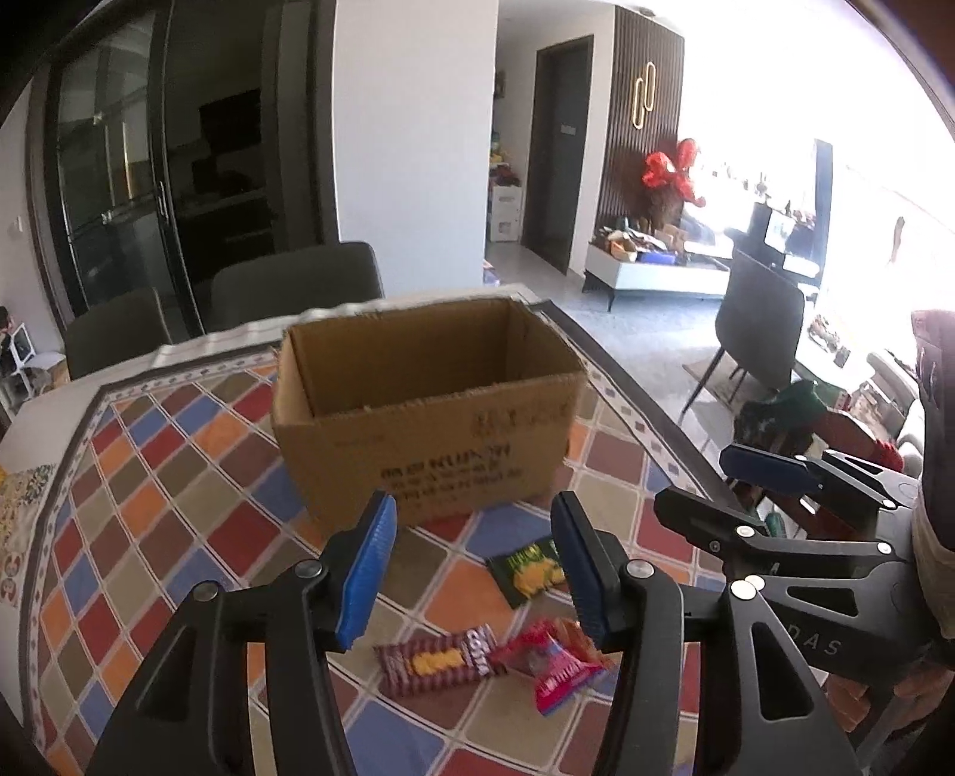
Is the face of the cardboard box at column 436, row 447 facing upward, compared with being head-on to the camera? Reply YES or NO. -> NO
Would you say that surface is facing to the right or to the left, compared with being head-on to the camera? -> To the right.
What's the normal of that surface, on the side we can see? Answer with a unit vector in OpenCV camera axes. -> x=0.32, y=0.60, z=-0.74
